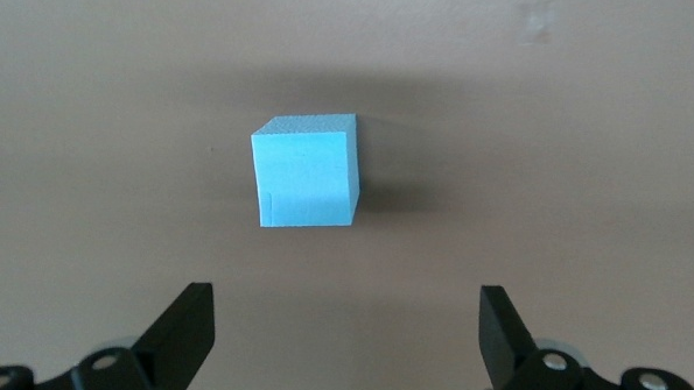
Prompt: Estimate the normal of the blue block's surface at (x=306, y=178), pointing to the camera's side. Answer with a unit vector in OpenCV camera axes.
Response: (-0.11, 0.34, -0.94)

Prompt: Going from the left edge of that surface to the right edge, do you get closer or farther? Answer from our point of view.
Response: Closer

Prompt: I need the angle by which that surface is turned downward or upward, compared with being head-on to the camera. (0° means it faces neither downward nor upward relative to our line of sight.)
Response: 18° down

